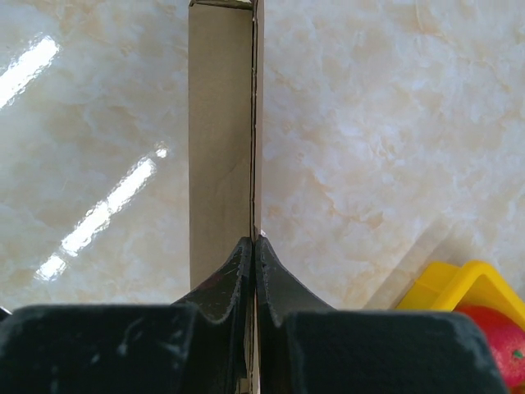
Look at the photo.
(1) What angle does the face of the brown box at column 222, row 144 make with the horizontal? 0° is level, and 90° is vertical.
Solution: 11°.
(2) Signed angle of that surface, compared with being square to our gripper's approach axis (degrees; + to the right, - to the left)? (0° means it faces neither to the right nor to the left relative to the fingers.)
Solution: 4
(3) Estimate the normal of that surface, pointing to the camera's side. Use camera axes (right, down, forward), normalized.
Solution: x=0.07, y=0.13, z=-0.99
